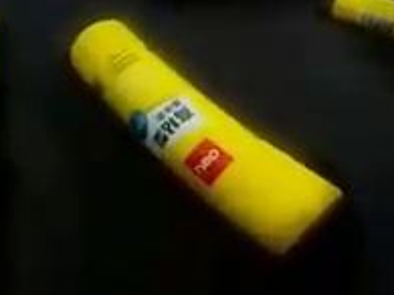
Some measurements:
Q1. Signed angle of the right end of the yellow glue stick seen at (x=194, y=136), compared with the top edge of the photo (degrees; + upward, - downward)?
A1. -38

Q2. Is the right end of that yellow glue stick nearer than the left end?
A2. yep

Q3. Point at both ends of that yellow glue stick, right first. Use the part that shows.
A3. (x=321, y=221) and (x=81, y=33)

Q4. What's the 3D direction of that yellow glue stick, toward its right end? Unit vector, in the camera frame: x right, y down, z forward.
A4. (0.69, 0.60, -0.40)

